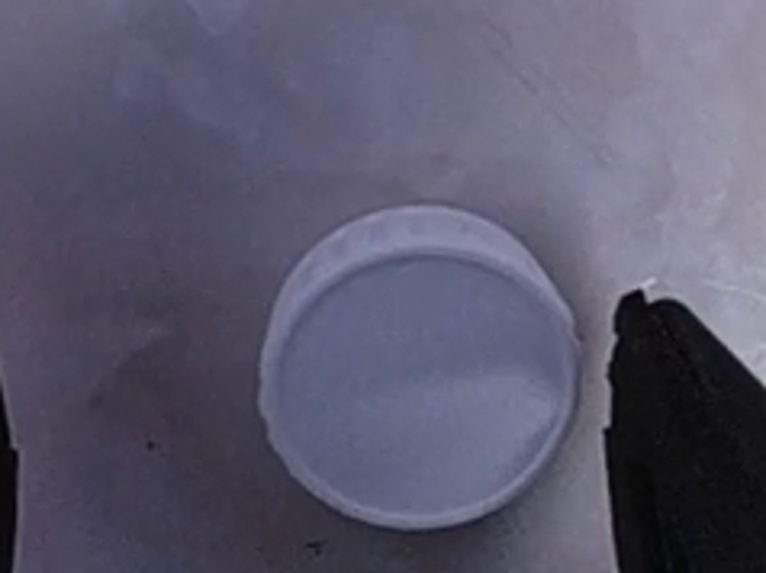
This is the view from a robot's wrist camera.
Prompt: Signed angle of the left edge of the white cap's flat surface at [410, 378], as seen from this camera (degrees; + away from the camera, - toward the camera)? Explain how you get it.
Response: Normal (right, down, forward): x=0.08, y=0.25, z=-0.97
Result: -6

